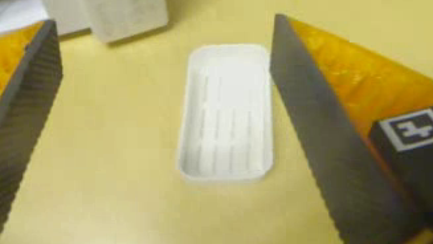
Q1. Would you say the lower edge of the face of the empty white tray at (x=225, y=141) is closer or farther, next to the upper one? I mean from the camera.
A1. Closer

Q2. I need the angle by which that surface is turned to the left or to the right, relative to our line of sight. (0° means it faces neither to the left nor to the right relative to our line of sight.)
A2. Left by 3°

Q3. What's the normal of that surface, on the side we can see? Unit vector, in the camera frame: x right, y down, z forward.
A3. [-0.07, -0.36, -0.93]

